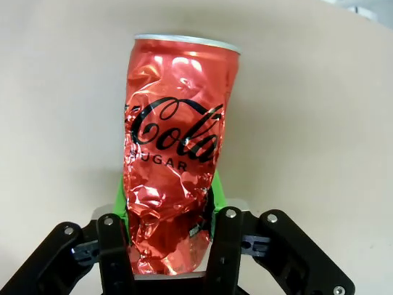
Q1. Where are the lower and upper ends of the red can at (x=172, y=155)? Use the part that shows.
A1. (x=162, y=275) and (x=180, y=35)

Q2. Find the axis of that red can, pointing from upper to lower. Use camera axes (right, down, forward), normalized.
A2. (-0.09, 0.96, 0.26)

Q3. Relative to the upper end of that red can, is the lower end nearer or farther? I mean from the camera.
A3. farther

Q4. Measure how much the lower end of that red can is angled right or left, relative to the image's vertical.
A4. 4 degrees left

